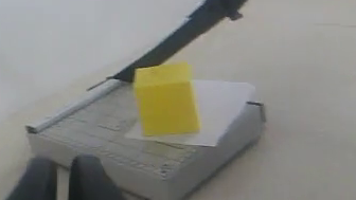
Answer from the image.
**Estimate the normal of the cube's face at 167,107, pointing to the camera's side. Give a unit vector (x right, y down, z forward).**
(-0.01, 0.42, -0.91)

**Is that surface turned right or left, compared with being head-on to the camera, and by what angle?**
2 deg left.

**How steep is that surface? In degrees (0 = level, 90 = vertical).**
90 deg.

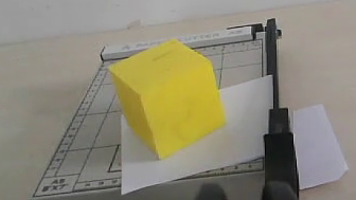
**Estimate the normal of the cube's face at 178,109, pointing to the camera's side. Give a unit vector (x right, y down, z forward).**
(0.45, 0.38, -0.81)

